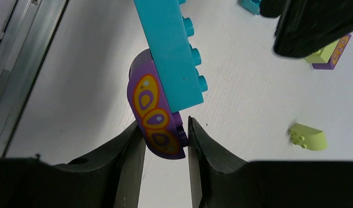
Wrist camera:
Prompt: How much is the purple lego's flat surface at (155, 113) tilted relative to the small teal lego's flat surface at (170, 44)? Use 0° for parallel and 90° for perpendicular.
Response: 2°

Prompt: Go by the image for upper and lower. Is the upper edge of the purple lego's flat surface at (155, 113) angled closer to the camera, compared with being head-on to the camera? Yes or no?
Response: Yes

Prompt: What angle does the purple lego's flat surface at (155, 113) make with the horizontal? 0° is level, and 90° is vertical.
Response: 20°

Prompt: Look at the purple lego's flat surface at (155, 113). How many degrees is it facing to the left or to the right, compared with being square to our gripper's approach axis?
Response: Right by 6°

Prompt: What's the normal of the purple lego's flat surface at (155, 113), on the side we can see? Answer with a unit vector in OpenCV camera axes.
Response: (0.09, 0.39, -0.91)

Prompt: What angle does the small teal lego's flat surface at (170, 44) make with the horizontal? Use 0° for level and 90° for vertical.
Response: 18°

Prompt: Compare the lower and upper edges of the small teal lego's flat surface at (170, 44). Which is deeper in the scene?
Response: Lower

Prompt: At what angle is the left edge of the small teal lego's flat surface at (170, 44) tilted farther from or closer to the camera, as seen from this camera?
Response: Closer by 6°

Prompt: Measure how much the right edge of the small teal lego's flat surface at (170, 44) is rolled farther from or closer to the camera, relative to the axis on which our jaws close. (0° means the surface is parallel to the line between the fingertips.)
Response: Farther by 7°

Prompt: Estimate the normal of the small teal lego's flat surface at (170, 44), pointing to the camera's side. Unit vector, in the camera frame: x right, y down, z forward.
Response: (0.12, 0.40, -0.91)

